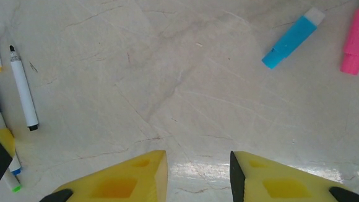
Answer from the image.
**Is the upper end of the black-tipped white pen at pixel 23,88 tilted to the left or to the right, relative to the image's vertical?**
Left.

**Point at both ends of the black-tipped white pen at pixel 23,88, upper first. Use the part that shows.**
11,45 and 34,130

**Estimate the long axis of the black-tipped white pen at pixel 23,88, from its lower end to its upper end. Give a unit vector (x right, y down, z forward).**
x=-0.21, y=-0.96, z=-0.19

